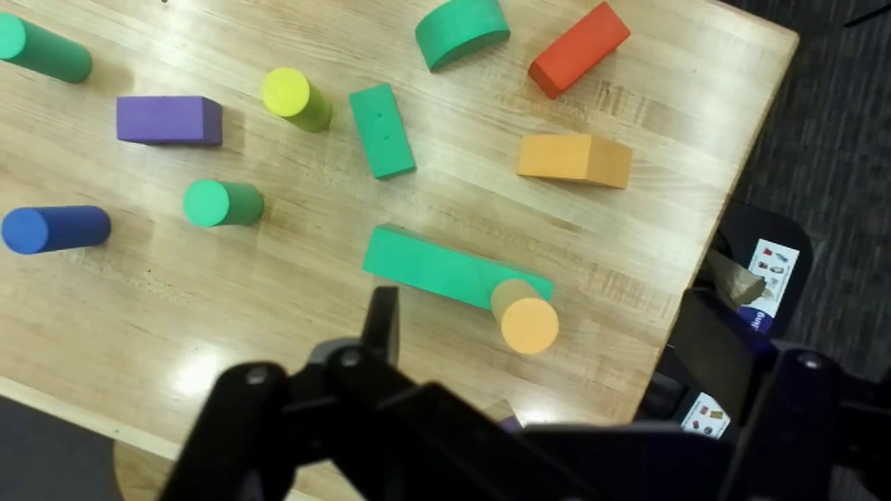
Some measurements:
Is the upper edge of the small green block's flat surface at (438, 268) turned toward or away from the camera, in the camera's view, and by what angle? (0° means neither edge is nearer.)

Toward by 4 degrees

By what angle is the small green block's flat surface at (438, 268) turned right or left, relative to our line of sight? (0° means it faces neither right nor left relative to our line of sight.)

Left by 1 degree

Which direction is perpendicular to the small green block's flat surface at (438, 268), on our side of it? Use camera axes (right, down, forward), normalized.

[-0.01, 0.04, -1.00]

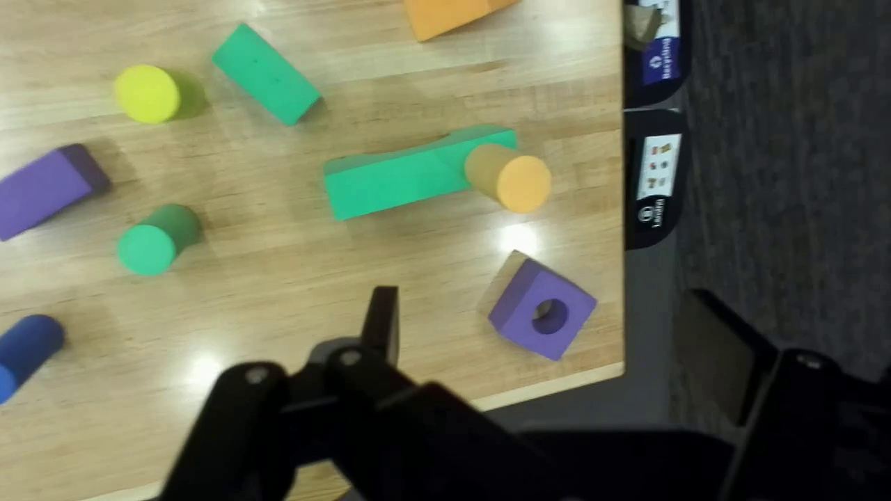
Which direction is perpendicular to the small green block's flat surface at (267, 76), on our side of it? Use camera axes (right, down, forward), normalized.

[0.22, 0.28, -0.93]

